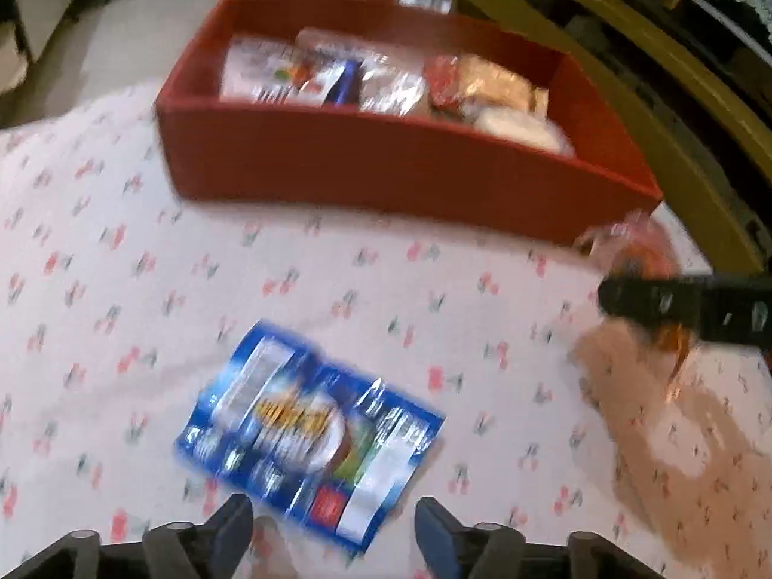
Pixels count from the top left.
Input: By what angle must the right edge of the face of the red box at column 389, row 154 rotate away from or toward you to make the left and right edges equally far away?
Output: Turn it toward me by 4°.
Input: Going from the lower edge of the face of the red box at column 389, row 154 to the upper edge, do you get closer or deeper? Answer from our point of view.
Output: Closer.
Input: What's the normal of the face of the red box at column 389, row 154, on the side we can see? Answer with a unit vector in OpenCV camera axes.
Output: (0.03, 0.83, -0.56)
